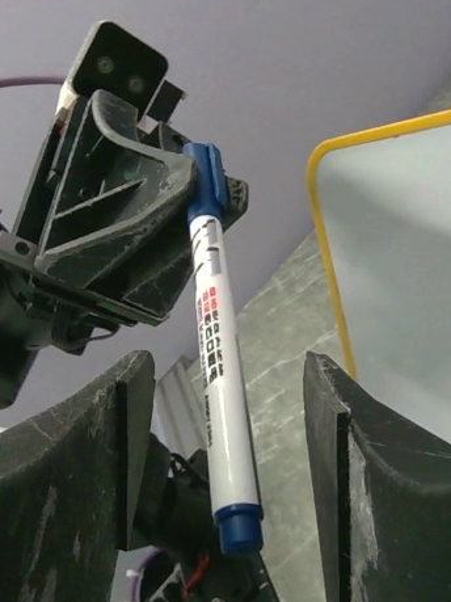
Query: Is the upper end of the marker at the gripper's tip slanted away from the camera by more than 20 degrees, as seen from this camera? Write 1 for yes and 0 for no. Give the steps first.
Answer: Ends: upper column 200, row 142; lower column 240, row 554
Axis, lower to upper (right, down, forward): (-0.08, -0.74, 0.67)
Result: 1
